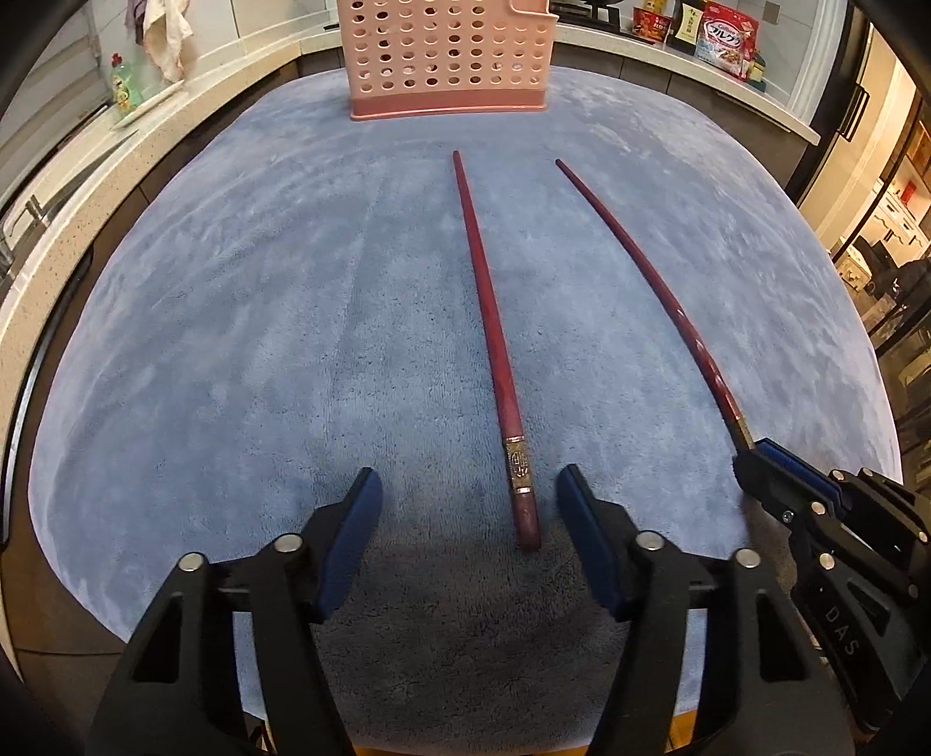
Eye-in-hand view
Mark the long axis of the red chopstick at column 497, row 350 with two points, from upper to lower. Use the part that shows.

column 454, row 151 and column 531, row 551

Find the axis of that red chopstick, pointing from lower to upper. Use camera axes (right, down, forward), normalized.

[-0.12, -0.88, 0.45]

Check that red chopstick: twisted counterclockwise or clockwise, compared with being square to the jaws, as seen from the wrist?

counterclockwise

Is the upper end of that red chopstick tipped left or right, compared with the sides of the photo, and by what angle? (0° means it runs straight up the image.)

11° left

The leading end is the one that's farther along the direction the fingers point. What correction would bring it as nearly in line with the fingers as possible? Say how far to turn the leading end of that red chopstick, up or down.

turn it 47° down

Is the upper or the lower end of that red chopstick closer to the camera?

lower

